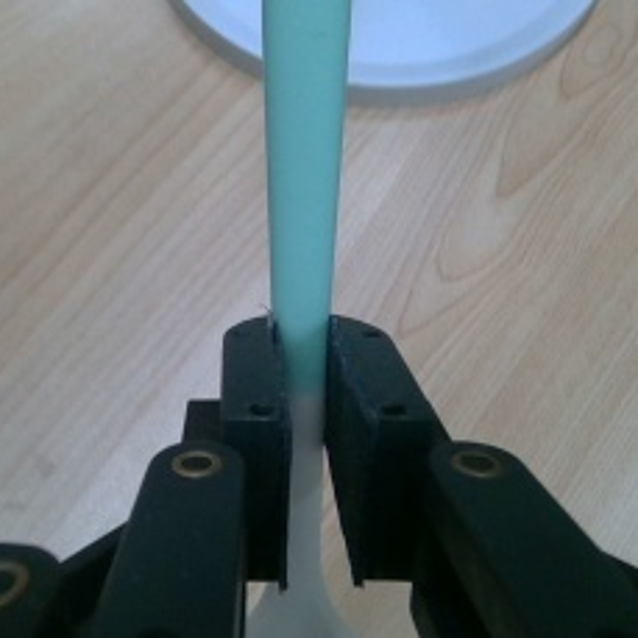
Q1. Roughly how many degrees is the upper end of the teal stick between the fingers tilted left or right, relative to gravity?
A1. left by 7 degrees

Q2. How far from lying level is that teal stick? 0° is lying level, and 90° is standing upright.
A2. 56 degrees

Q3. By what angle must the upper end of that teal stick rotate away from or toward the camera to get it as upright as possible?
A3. turn it toward the camera by 34 degrees

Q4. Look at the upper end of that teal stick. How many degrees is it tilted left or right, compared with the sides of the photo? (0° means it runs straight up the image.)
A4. right by 2 degrees

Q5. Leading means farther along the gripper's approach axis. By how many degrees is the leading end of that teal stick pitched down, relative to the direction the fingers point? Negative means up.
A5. 69

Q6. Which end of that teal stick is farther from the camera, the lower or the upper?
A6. lower

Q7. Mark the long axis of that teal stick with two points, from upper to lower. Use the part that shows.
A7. x=312, y=0 and x=299, y=394

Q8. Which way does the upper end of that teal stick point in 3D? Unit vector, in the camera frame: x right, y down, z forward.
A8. [0.04, -0.79, -0.61]

